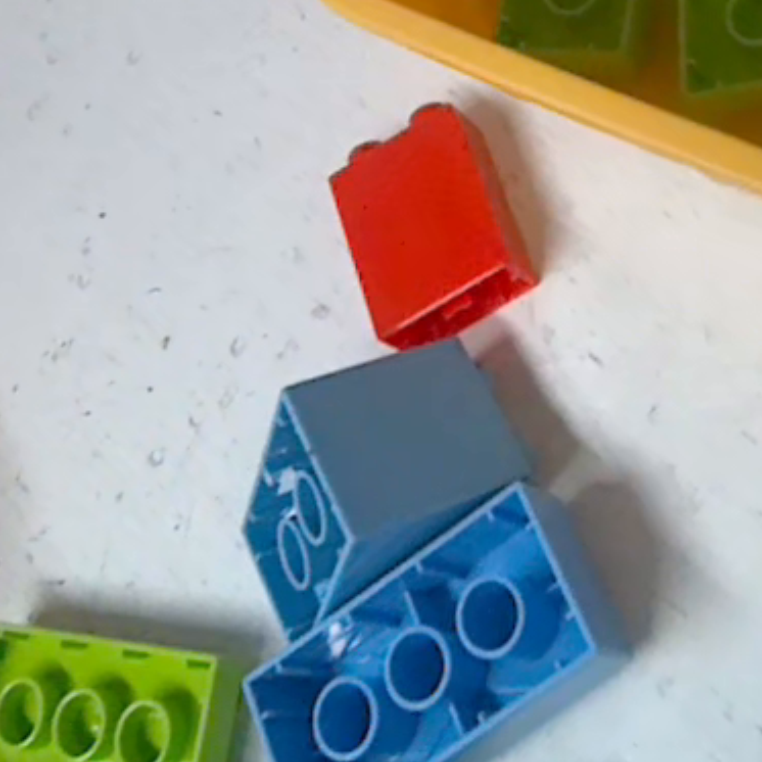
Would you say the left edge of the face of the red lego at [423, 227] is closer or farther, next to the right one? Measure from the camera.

Farther.

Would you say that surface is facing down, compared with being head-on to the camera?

No.

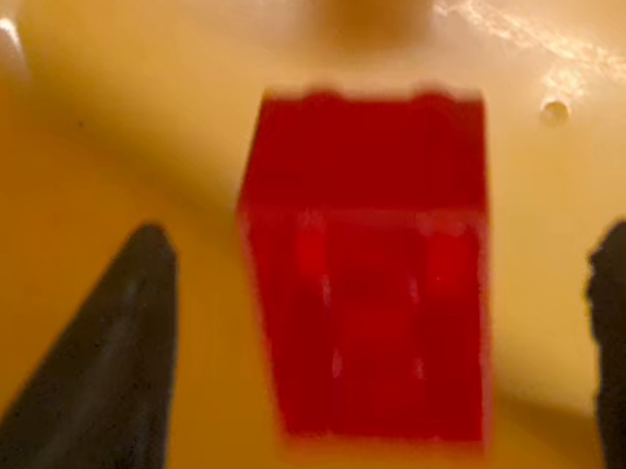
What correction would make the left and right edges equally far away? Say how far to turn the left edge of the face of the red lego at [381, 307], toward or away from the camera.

Turn it toward the camera by 2°.

